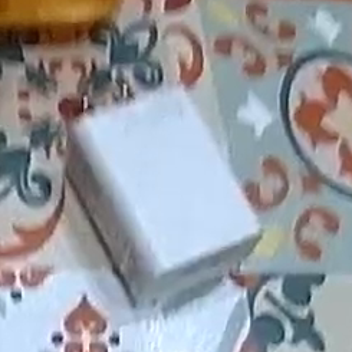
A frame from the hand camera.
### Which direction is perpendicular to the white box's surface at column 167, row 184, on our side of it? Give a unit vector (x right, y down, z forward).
[0.24, -0.47, -0.85]

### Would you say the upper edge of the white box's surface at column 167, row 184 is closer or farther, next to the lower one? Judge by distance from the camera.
Farther

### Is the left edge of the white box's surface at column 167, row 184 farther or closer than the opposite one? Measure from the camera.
Closer

